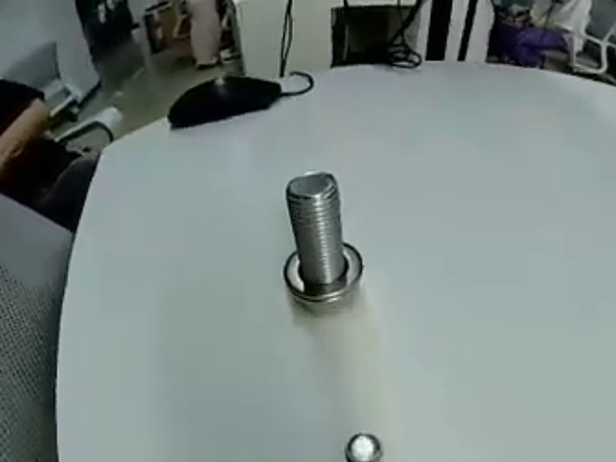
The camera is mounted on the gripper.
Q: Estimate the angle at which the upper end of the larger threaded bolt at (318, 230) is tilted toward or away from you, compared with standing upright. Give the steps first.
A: Ends: upper (312, 173); lower (326, 288)
Axis, lower to upper (right, down, forward): x=-0.13, y=-0.76, z=-0.64
Up: x=-0.13, y=-0.74, z=-0.66
Result: 2 degrees away from me
